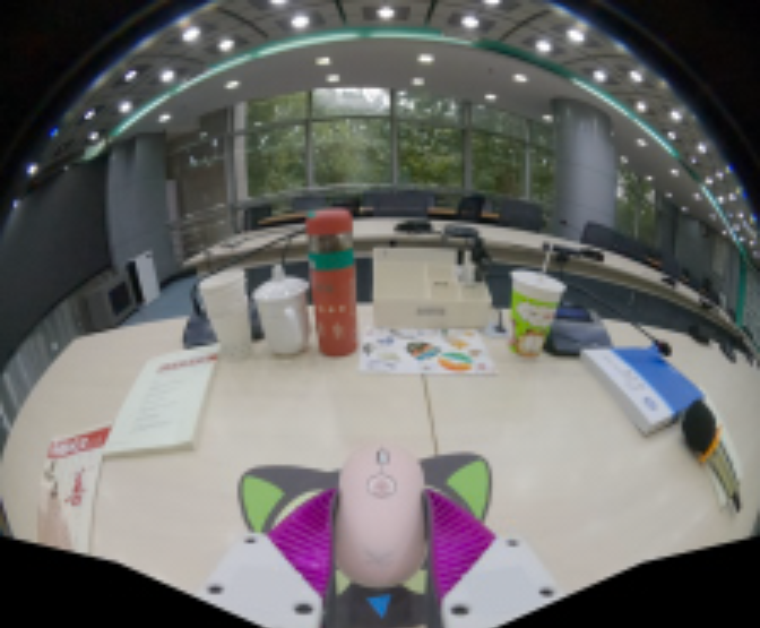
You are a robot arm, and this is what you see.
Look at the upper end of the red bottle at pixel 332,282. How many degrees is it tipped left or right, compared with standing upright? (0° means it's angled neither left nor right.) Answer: 0°
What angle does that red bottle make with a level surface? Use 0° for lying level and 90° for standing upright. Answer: 86°
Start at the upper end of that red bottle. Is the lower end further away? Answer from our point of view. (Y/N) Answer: Y
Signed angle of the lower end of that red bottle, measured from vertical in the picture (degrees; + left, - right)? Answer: -5
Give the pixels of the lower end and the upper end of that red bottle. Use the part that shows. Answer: 339,355 and 327,209
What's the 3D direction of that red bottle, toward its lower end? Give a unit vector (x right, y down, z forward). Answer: (0.03, 0.94, 0.34)
